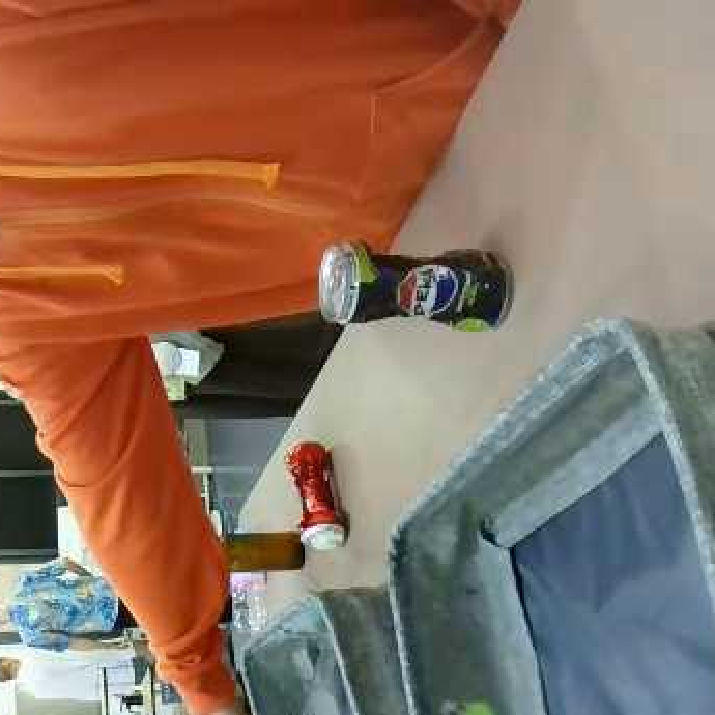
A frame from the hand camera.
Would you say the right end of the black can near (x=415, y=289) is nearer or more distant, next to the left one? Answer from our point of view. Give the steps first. Ends: right (x=511, y=297); left (x=318, y=282)
Axis, left to right (right, down, forward): x=0.92, y=0.02, z=0.39
Result: More distant
